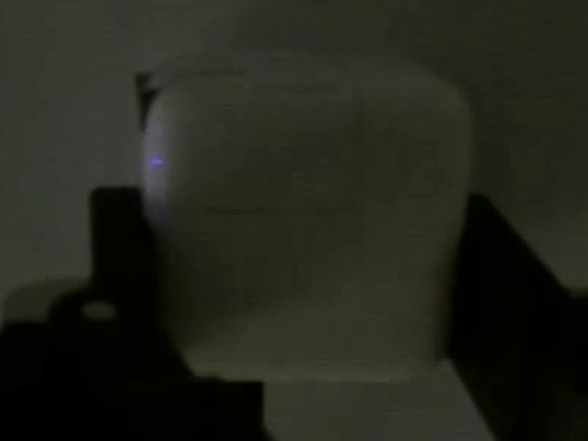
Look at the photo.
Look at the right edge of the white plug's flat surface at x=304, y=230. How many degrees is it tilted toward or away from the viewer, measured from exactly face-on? 9 deg away
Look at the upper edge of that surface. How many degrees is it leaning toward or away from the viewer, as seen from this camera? 16 deg toward
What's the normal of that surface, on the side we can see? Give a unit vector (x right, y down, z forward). (0.15, 0.26, -0.95)
